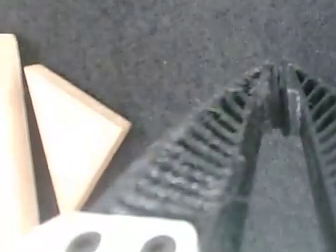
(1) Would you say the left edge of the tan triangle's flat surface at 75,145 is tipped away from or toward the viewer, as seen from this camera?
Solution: Away
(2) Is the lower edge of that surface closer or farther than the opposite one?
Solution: Farther
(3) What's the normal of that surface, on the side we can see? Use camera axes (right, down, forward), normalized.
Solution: x=-0.34, y=0.31, z=-0.89
